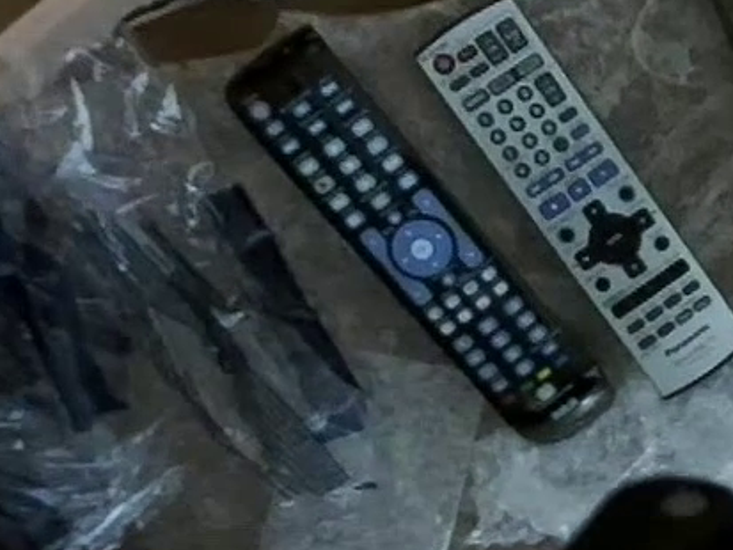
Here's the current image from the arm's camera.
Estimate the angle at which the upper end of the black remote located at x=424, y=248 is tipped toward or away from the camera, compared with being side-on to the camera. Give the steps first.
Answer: Ends: upper x=262, y=52; lower x=575, y=430
Axis, lower to upper (right, down, forward): x=-0.62, y=-0.78, z=-0.10
Result: 6 degrees toward
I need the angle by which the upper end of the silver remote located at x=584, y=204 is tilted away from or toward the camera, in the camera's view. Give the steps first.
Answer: Ends: upper x=457, y=23; lower x=704, y=375
Axis, lower to upper (right, down, forward): x=-0.58, y=-0.82, z=0.00
Result: 3 degrees toward
